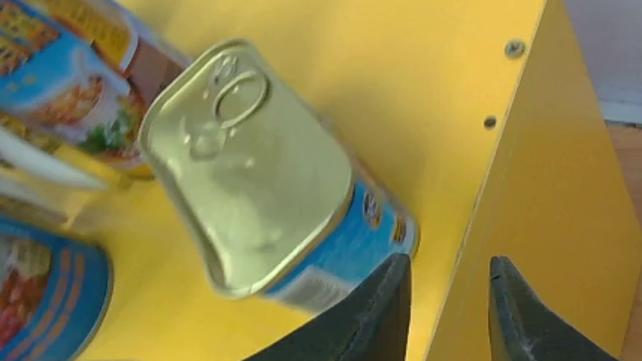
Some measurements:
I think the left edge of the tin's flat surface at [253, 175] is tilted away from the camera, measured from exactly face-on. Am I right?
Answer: yes
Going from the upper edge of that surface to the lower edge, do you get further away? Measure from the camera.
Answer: no
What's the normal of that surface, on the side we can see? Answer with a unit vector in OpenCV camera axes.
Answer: x=-0.55, y=-0.42, z=-0.73
